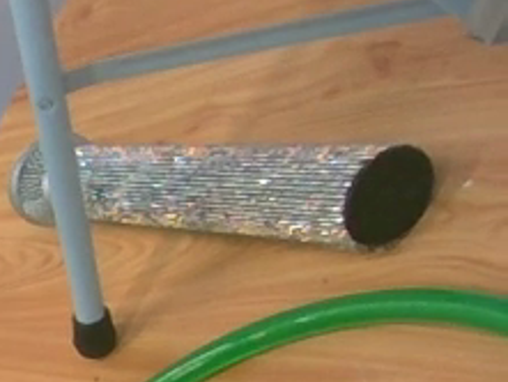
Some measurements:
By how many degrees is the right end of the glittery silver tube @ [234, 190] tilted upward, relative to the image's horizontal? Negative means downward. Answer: -4
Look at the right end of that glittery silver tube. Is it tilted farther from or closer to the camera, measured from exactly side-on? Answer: closer
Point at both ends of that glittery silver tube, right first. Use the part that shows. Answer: [429, 201] and [70, 179]
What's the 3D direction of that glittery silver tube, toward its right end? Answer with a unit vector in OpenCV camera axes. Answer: x=0.69, y=0.13, z=-0.71
